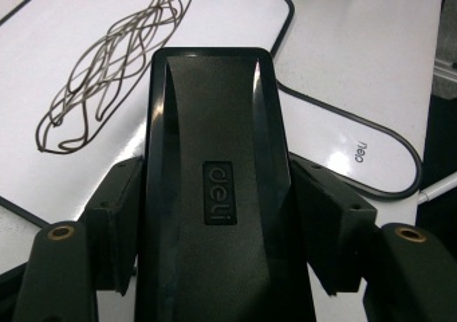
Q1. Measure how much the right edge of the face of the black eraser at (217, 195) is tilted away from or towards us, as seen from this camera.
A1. Away by 7°.

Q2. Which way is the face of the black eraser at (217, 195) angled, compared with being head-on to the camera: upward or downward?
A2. Up.

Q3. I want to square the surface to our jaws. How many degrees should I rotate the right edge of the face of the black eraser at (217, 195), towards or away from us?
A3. Turn it towards us by 2°.

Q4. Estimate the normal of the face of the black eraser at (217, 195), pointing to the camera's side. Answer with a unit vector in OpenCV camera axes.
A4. x=0.15, y=-0.44, z=-0.89

